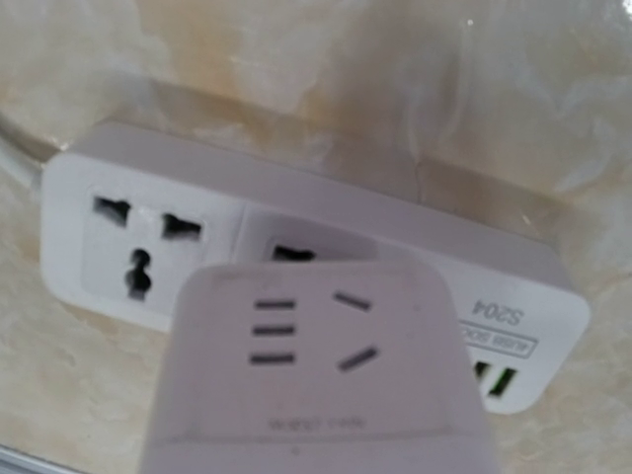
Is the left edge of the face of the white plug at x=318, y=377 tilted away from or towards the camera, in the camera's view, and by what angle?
towards the camera by 5°
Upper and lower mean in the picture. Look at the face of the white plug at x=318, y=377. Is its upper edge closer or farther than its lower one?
farther
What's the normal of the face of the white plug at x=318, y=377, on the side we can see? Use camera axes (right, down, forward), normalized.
(0.06, -0.83, -0.55)
